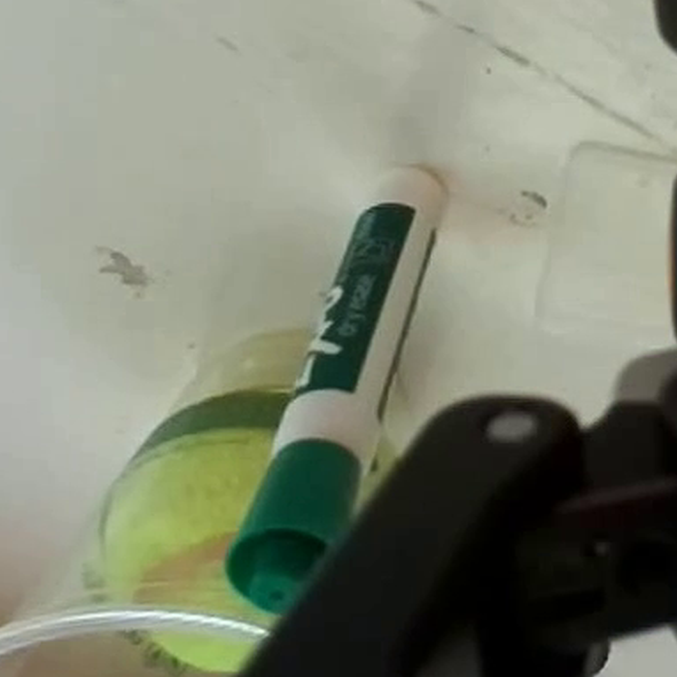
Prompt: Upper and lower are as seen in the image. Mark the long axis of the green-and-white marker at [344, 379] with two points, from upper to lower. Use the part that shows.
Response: [421, 169] and [260, 609]

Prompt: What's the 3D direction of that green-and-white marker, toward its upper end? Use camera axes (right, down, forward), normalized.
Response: (0.21, -0.59, 0.78)

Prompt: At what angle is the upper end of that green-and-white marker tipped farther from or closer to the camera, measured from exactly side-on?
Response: 51° farther from the camera.

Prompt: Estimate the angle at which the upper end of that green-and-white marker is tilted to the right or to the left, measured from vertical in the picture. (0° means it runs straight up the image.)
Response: 20° to the right.

